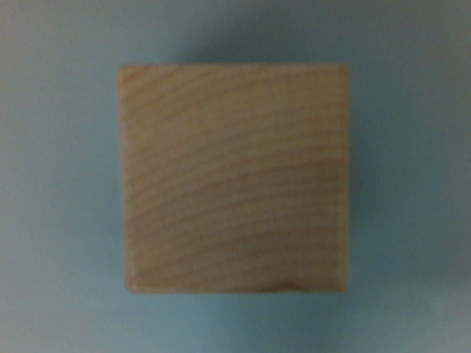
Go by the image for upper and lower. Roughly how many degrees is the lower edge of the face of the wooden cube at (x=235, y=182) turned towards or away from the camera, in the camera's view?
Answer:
Away from the camera by 4 deg
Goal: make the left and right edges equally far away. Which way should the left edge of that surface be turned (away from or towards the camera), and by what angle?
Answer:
Turn it towards the camera by 2 deg
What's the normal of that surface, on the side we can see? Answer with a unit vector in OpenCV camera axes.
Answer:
[-0.03, 0.05, -1.00]
